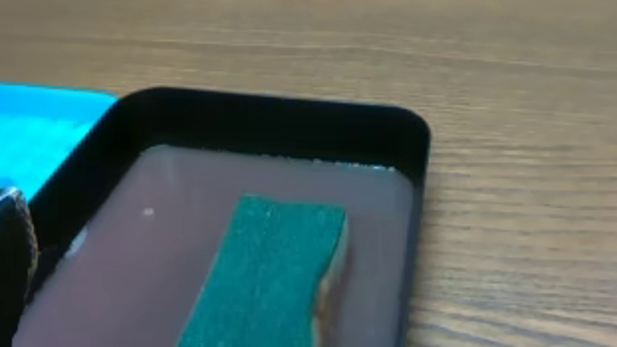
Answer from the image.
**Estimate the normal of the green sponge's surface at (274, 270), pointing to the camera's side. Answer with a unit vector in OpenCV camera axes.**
x=-0.07, y=-0.77, z=-0.63

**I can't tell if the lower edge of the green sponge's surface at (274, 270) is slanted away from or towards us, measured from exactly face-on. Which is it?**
towards

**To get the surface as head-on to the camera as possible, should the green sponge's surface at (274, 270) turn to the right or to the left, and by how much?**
turn it right by 8°

